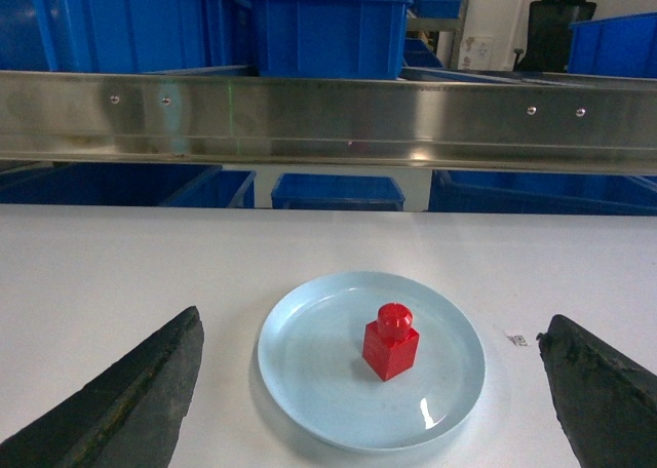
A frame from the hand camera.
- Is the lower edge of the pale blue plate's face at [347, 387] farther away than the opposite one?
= no
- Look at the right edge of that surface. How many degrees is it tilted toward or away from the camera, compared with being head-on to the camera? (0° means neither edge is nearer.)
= away by 2°
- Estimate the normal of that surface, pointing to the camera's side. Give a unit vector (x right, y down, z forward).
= [0.00, -0.84, -0.55]
